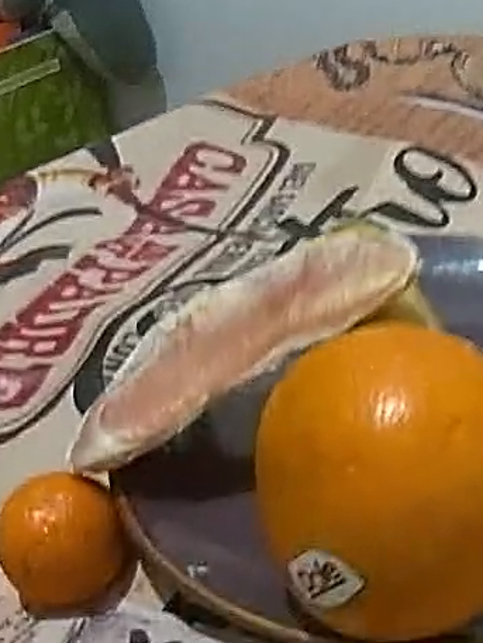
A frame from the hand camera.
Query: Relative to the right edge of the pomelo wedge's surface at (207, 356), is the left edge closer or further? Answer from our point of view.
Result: Further
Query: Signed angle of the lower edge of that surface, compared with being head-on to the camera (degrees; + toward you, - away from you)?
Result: 26
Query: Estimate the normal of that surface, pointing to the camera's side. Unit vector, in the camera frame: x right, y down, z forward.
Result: (-0.23, -0.47, -0.85)
